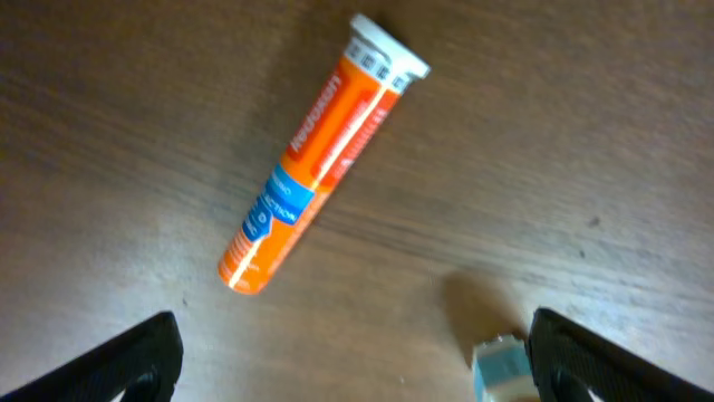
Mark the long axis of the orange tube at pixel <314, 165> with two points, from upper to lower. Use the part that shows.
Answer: <398, 41> and <231, 288>
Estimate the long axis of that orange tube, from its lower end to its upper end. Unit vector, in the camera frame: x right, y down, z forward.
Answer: [0.56, -0.72, -0.41]
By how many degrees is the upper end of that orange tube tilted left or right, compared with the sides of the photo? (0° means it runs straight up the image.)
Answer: Right by 34 degrees.
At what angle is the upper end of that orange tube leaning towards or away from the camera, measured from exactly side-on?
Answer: Towards by 27 degrees.
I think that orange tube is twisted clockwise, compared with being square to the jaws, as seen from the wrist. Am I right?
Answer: Yes.
